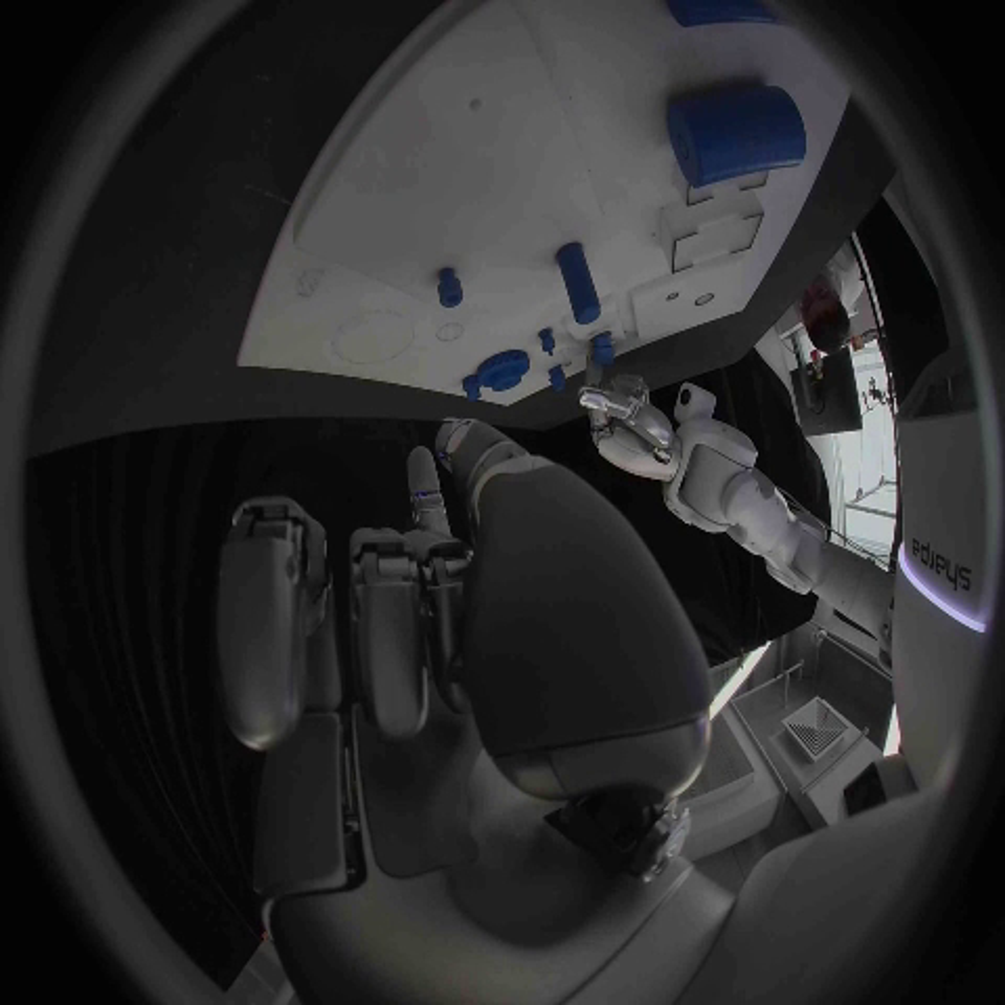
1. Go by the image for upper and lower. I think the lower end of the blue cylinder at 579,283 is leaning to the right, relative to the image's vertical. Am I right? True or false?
true
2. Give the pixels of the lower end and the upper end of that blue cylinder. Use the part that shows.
591,322 and 566,244
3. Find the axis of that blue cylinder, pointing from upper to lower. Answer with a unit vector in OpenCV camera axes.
(0.26, 0.96, 0.07)
